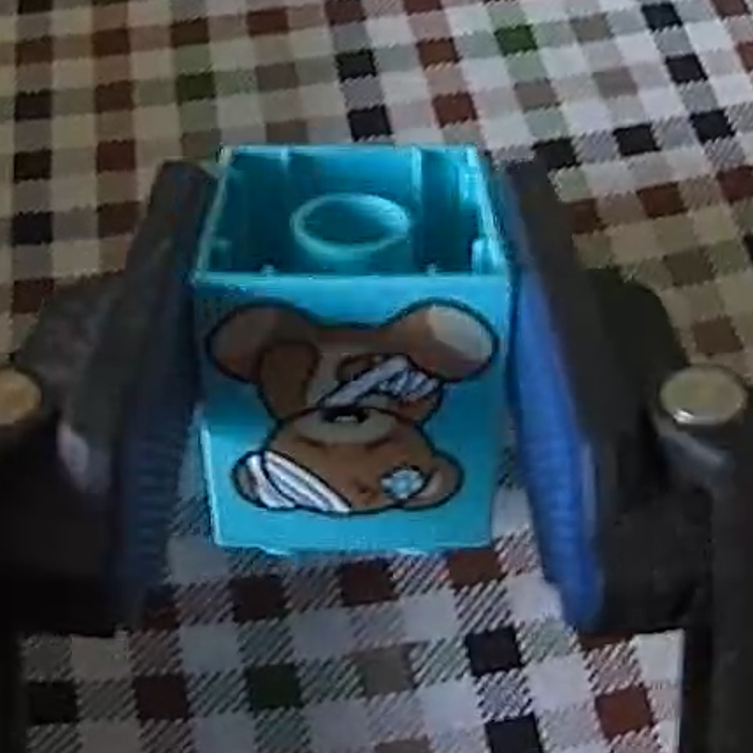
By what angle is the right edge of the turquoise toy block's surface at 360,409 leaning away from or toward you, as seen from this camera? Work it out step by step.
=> Normal (right, down, forward): x=-0.02, y=0.53, z=-0.85
Result: 2° toward.
